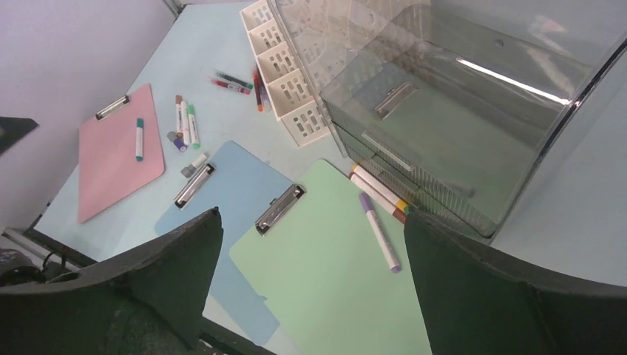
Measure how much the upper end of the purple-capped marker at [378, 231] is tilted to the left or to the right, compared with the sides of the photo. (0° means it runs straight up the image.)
To the left by 25°
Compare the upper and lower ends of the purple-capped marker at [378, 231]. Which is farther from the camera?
The upper end
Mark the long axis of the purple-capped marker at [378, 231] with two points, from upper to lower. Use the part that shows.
[361, 193] and [397, 272]
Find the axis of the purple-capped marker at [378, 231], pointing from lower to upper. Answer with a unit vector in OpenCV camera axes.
[-0.31, -0.80, 0.51]
